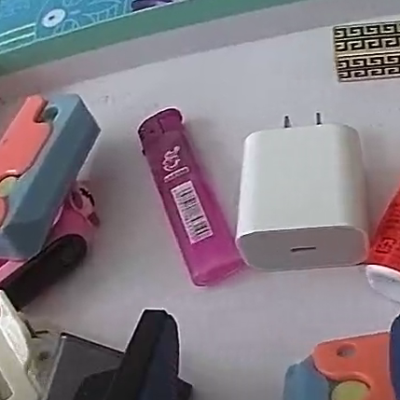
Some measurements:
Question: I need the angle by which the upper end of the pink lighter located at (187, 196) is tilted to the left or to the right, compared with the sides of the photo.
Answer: left by 21°

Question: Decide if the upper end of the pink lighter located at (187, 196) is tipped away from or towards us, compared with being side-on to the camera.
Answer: away

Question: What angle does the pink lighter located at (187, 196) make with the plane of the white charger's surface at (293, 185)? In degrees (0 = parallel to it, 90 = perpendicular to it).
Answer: 0°

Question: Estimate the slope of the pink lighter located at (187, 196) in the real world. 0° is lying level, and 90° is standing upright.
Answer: 0°

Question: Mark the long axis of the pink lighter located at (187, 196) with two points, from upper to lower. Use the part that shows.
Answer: (156, 112) and (220, 280)

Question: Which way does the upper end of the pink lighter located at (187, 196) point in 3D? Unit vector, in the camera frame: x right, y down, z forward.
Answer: [-0.29, -0.75, 0.59]

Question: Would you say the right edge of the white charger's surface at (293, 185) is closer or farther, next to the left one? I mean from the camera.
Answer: closer

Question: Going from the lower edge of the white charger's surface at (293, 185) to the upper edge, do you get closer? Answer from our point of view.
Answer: no

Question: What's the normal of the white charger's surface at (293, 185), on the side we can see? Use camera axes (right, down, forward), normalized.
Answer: [-0.28, -0.54, -0.80]

